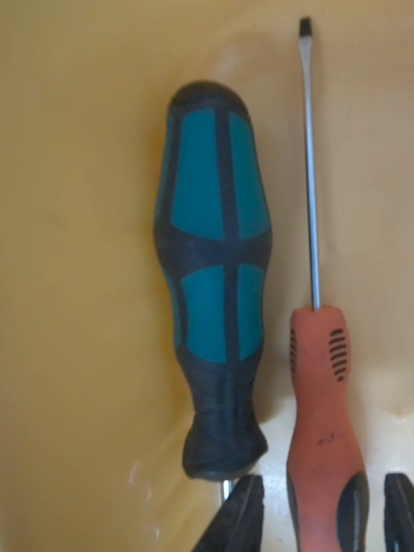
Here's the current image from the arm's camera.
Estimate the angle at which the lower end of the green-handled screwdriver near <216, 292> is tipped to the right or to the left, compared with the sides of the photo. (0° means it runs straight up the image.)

Right by 3 degrees.

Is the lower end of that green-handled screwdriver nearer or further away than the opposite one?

Further away.

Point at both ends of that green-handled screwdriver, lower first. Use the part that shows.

<225, 496> and <206, 81>

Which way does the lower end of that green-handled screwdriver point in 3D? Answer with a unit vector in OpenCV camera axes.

[0.04, 0.98, 0.18]

